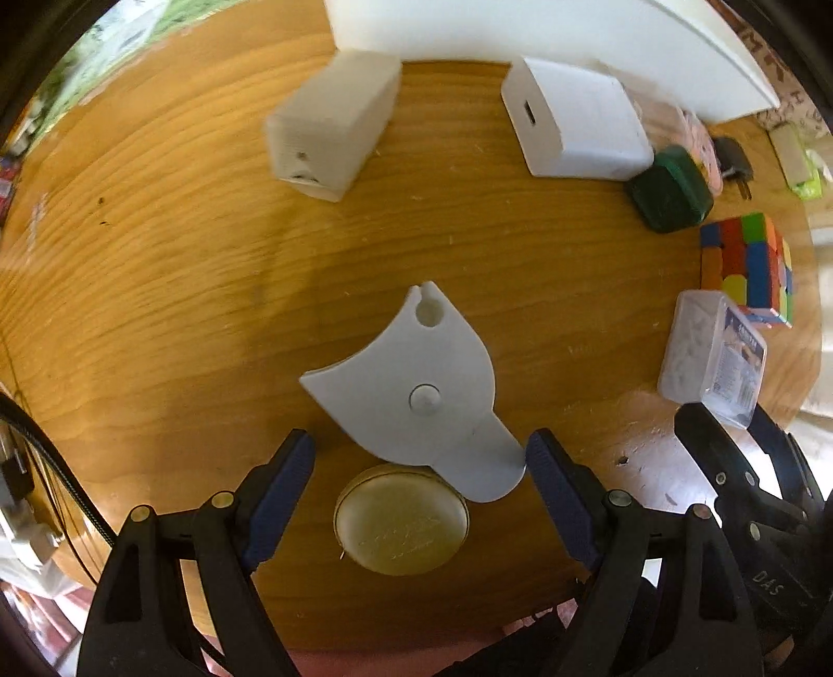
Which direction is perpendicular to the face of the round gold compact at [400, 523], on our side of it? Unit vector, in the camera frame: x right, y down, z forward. x=0.07, y=-0.04, z=-1.00
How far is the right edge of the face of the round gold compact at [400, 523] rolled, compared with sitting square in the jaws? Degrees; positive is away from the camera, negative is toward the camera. 3
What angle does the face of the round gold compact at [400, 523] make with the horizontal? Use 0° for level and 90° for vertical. 5°
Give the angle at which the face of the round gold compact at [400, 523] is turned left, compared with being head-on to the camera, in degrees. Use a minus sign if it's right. -1
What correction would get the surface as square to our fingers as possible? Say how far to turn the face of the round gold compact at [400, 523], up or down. turn it 16° down
